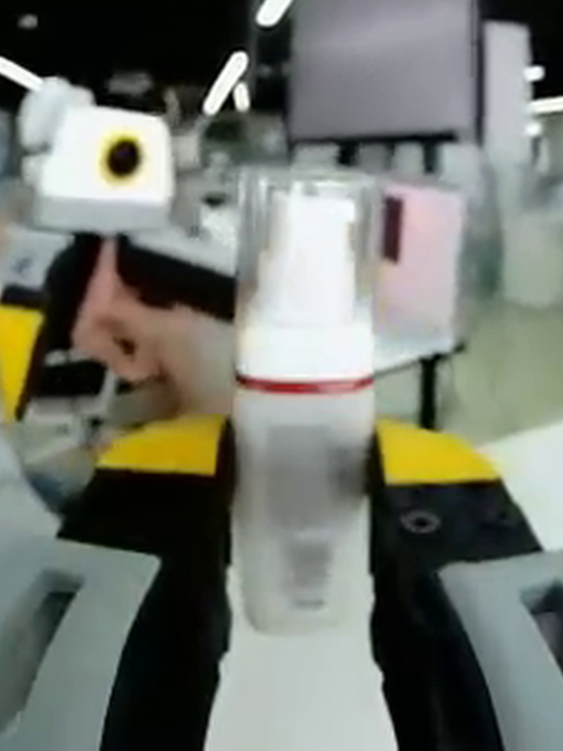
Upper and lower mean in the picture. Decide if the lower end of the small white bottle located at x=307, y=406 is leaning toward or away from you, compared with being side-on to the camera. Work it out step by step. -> Ends: lower x=302, y=634; upper x=311, y=172
Axis, upper to lower (right, down, forward): (-0.01, 0.93, 0.36)
Result: Away
